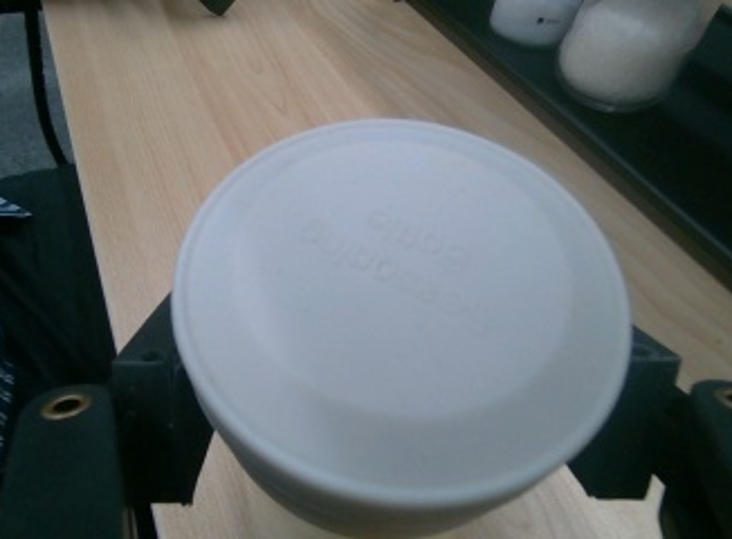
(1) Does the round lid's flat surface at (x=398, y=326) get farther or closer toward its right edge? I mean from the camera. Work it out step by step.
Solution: Normal (right, down, forward): x=0.07, y=-0.53, z=-0.84
Result: farther
